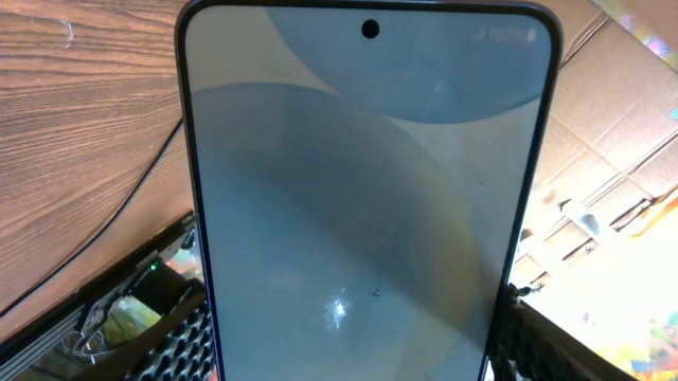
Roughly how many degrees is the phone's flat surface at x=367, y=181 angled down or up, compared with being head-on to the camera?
down by 19 degrees
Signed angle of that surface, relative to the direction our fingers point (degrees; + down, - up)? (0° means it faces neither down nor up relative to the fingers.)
-6
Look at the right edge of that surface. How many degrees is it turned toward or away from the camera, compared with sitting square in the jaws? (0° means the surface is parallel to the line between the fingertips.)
toward by 3 degrees
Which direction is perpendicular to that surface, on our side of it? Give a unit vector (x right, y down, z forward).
x=-0.07, y=0.35, z=-0.94
